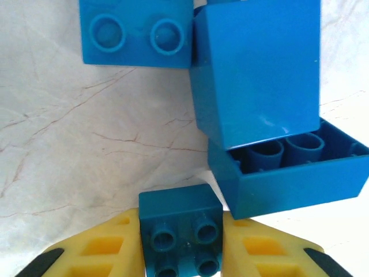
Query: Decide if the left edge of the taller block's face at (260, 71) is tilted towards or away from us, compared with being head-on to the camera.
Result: towards us
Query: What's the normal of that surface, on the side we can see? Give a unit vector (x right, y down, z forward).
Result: (0.18, 0.26, -0.95)
